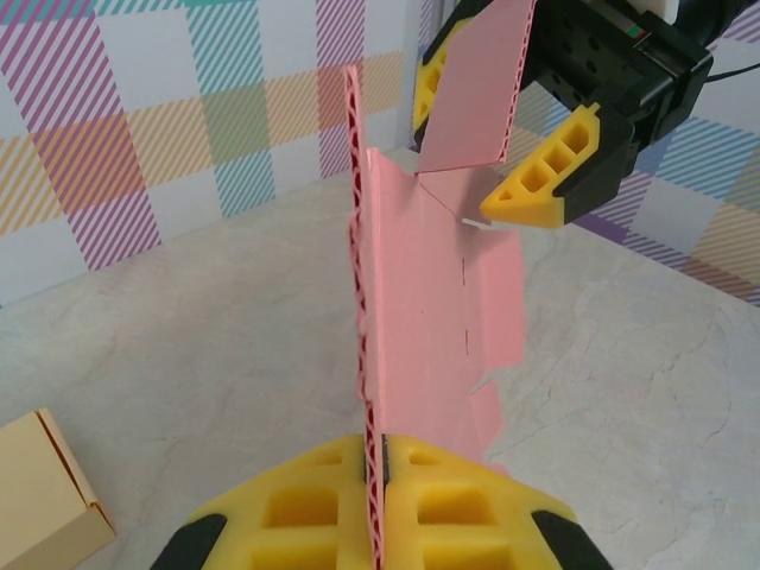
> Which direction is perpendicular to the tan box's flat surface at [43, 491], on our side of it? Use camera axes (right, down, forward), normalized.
x=0.07, y=-0.76, z=-0.64
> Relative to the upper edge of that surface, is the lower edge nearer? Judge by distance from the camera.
yes
